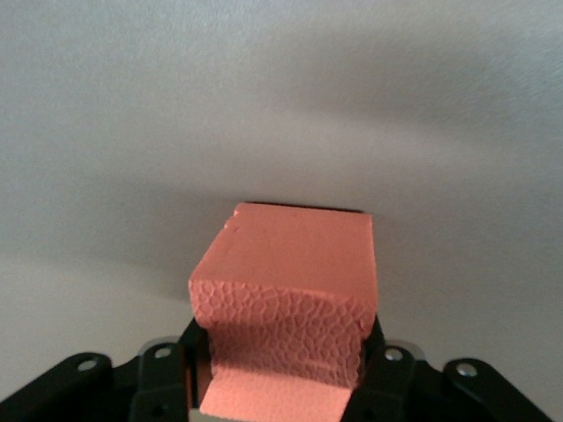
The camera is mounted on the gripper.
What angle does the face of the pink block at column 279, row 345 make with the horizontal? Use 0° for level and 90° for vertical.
3 deg

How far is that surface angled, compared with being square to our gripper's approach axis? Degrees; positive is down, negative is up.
14

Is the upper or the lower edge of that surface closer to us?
the upper edge

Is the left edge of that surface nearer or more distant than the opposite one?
more distant

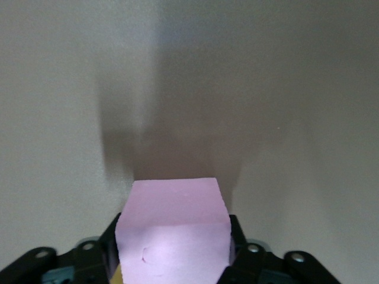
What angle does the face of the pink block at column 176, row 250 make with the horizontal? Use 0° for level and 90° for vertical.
1 deg

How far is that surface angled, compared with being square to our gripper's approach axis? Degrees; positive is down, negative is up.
11

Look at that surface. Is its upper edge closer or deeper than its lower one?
closer

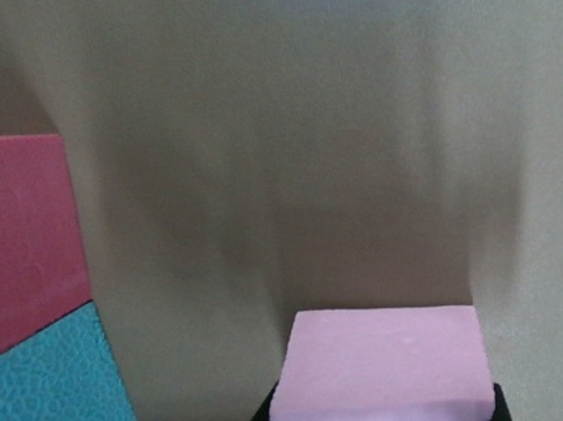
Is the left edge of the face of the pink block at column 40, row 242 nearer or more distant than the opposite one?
nearer

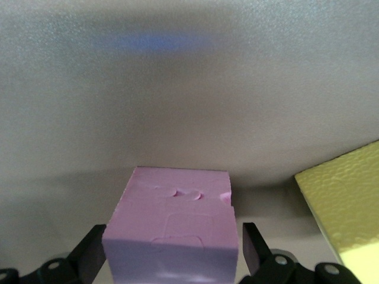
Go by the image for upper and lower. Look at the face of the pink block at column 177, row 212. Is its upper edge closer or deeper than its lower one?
deeper

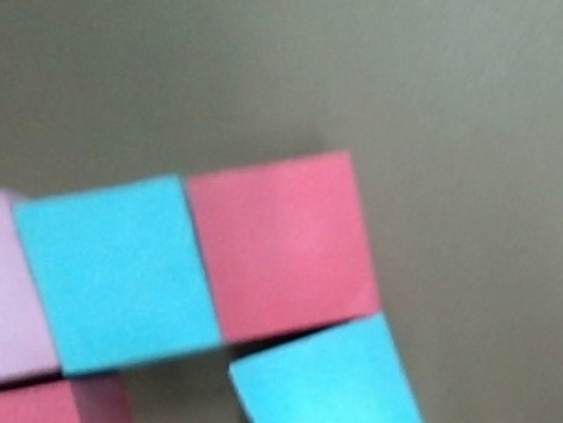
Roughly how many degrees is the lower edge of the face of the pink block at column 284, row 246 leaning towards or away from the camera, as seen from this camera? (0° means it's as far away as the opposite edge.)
5 deg towards the camera

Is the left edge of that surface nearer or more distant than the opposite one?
more distant

